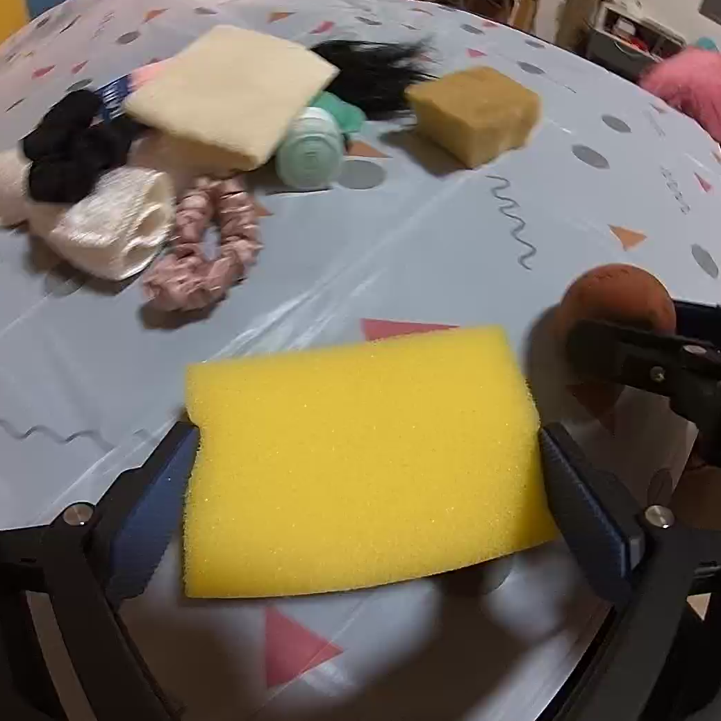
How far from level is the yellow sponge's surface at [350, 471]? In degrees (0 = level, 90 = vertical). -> 7 degrees
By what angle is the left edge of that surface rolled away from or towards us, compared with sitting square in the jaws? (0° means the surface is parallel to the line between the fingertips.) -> 0 degrees
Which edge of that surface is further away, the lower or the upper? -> the upper edge
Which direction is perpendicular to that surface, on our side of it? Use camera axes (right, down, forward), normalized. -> x=0.00, y=-0.43, z=-0.90
